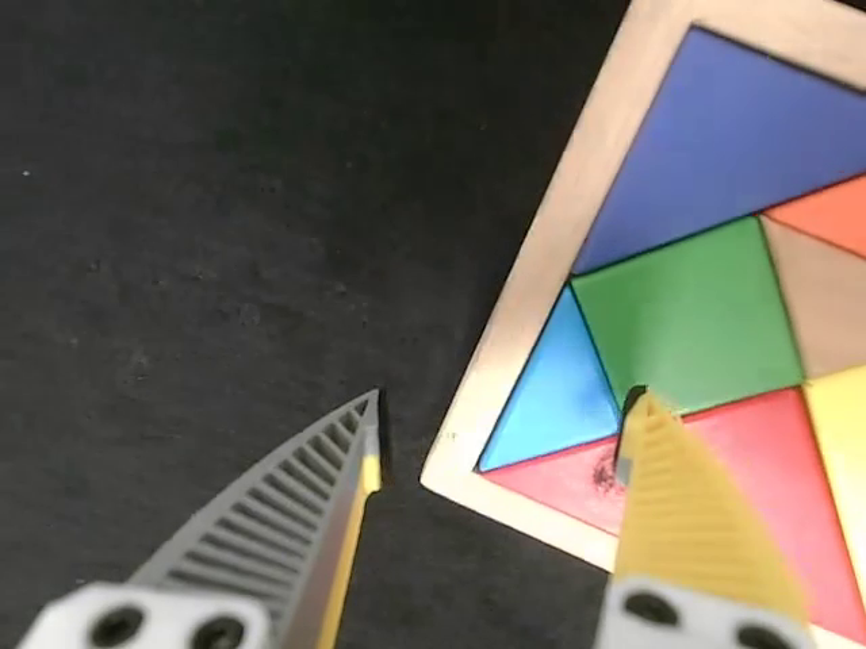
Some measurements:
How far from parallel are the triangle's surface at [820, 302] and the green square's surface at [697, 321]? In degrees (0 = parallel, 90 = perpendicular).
1°
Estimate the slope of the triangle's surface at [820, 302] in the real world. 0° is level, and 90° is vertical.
1°
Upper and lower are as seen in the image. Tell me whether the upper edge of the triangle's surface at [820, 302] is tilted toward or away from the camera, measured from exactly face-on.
toward
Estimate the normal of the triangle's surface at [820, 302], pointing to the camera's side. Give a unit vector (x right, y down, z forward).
(-0.19, 0.34, -0.92)
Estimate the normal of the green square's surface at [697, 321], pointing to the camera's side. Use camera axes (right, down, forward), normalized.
(-0.19, 0.33, -0.93)
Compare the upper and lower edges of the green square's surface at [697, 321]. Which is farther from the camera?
lower
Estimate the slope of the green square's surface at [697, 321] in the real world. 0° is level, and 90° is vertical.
1°
